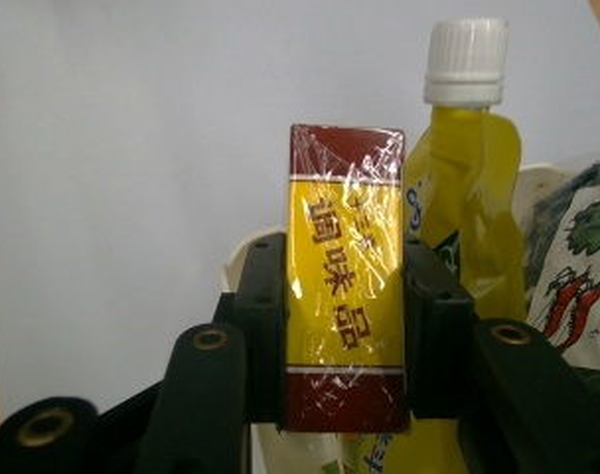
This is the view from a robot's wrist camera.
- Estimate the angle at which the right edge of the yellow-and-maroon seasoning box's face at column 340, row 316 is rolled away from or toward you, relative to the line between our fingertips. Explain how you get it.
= Normal (right, down, forward): x=0.01, y=-0.16, z=-0.99
Line between the fingertips: x=1.00, y=0.01, z=0.01
Result: 0°
